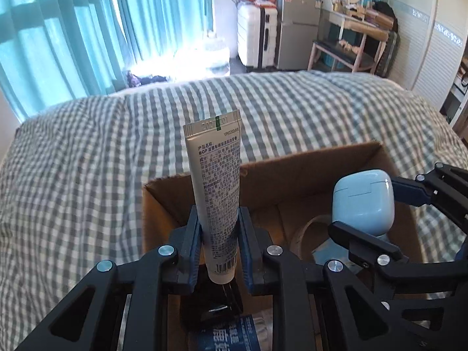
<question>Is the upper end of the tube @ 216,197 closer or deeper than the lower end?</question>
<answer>Closer.</answer>
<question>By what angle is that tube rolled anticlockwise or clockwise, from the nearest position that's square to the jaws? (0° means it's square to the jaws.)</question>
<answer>2° anticlockwise.</answer>
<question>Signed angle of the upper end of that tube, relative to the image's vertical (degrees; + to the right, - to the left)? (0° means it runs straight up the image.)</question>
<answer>-2</answer>
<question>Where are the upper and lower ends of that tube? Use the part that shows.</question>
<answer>214,110 and 220,284</answer>
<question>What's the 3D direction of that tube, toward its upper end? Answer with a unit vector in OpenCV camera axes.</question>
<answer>[0.01, -0.90, -0.44]</answer>
